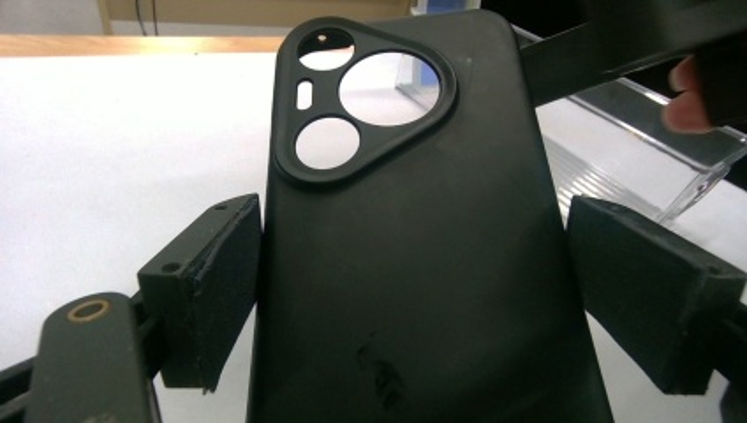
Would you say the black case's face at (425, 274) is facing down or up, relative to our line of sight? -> Up
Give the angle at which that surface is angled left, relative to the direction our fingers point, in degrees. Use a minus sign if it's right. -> 4
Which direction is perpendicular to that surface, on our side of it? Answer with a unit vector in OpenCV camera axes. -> (-0.06, -0.33, -0.94)
